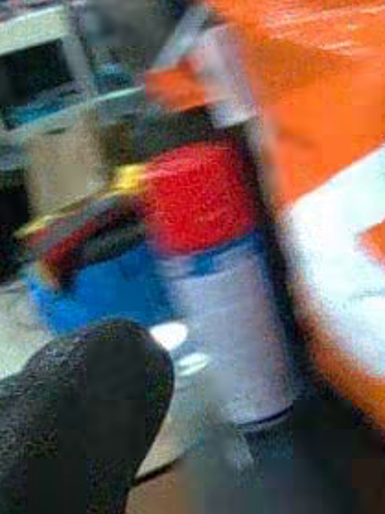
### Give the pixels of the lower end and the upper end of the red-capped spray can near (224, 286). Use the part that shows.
(266, 422) and (181, 146)

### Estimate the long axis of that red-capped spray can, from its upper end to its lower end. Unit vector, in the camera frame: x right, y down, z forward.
(0.28, 0.89, 0.37)

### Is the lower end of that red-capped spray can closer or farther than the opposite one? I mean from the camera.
farther

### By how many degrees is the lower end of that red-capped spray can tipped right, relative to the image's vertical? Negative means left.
17

